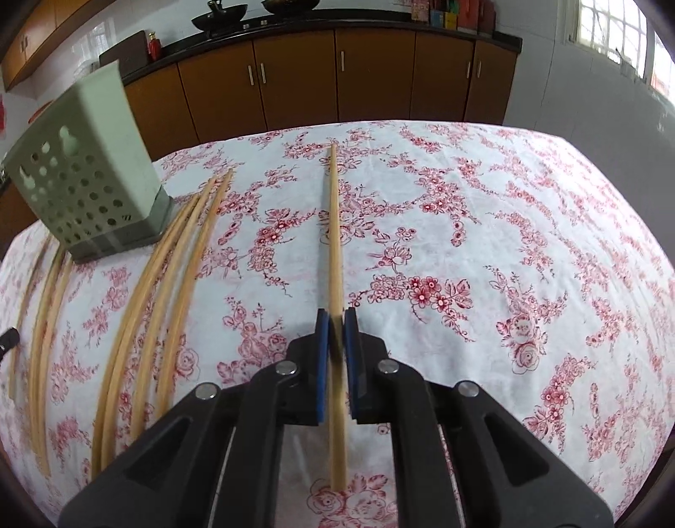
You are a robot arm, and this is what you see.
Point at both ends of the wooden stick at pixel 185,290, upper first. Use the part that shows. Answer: 231,169 and 161,416
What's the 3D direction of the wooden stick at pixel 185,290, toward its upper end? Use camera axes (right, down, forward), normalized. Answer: [-0.04, -0.81, 0.59]
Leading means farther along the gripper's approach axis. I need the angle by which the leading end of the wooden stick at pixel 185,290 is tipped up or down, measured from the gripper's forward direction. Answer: up by 37°
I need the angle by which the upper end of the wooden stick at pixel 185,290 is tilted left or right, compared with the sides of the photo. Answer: right by 16°
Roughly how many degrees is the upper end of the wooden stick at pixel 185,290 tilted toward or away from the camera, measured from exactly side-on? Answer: away by 32°
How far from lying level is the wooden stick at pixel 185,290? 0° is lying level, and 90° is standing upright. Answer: 1°
